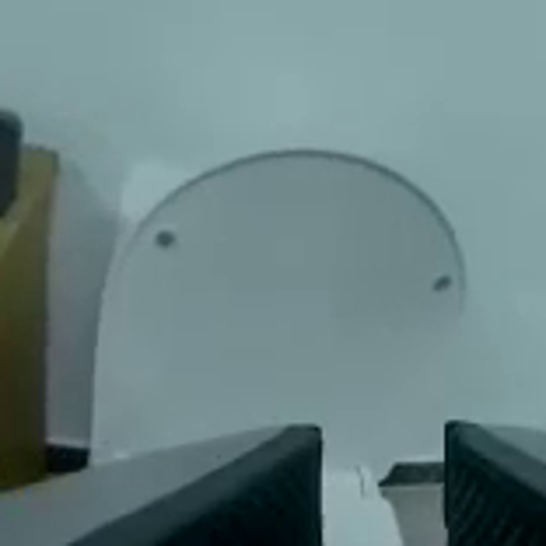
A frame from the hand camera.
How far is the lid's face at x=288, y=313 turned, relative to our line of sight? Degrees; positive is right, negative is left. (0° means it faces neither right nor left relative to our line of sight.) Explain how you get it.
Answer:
Normal (right, down, forward): [0.11, 0.49, -0.86]
Result: 10
